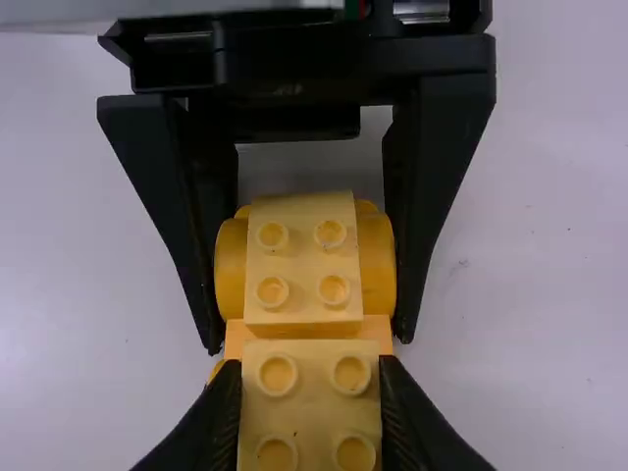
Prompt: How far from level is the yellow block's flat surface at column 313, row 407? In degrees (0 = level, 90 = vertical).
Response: 6°

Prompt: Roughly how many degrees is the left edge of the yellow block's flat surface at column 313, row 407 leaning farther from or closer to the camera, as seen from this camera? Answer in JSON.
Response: {"direction": "none", "degrees": 0}

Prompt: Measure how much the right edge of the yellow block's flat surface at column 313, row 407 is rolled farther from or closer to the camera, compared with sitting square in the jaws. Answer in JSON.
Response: {"direction": "farther", "degrees": 1}

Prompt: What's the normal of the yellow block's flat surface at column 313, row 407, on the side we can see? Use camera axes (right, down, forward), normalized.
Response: [0.00, -0.34, -0.94]

